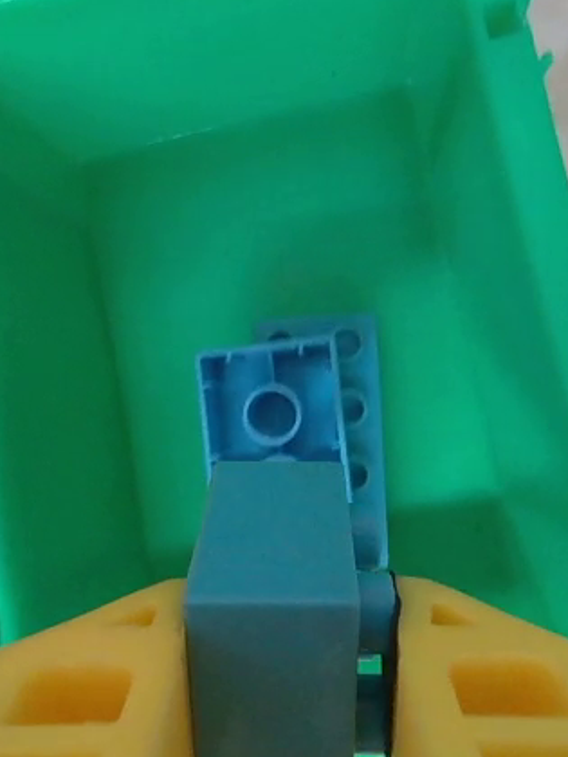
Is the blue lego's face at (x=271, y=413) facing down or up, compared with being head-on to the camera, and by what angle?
Up by 2°.
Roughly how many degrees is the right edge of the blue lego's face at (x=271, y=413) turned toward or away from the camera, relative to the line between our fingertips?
Toward by 2°.
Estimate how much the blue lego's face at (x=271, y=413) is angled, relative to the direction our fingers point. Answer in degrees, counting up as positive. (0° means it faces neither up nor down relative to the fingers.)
33
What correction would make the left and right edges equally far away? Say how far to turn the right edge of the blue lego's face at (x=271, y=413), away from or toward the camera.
Turn it away from the camera by 3°.
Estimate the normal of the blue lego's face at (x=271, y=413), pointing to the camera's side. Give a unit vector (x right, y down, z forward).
[-0.04, -0.09, -1.00]
